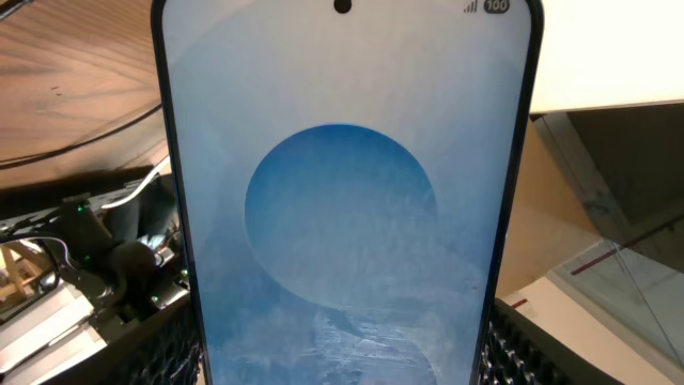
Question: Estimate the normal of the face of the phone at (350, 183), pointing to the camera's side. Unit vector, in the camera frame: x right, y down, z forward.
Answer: x=-0.05, y=0.31, z=-0.95

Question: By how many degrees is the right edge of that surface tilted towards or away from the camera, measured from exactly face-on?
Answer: Towards the camera by 2 degrees

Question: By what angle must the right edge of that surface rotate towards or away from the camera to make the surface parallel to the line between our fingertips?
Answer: Turn it away from the camera by 2 degrees

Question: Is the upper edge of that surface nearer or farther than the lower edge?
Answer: Nearer

